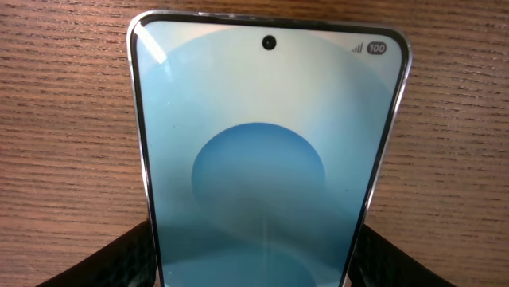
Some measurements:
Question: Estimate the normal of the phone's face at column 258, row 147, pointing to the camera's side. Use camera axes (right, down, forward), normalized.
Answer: (0.02, 0.37, -0.93)

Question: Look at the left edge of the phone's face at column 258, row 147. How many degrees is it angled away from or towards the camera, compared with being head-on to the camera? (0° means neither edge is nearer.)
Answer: 2 degrees towards

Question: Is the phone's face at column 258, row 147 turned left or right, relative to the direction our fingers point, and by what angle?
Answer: 1 degree right

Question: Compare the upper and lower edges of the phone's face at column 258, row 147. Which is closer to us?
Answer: upper

